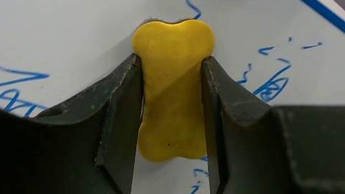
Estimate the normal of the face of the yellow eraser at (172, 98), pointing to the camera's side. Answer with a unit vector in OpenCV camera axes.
(0.01, 0.31, -0.95)
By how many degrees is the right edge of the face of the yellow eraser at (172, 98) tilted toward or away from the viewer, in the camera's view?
Away by 1°
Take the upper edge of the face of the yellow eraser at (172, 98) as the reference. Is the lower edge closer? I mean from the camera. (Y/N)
N
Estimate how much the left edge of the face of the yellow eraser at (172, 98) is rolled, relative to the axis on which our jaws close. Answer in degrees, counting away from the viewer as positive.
-4
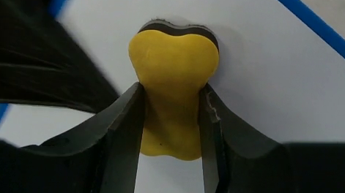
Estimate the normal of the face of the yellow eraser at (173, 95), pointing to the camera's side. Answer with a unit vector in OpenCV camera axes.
(-0.09, 0.54, -0.83)
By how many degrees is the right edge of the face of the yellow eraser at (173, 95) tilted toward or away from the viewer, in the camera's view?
Toward by 6°
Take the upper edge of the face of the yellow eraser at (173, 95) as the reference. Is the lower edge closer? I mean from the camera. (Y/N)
N
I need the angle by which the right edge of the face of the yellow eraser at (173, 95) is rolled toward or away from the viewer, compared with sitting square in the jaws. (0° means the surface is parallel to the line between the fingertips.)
Toward by 3°
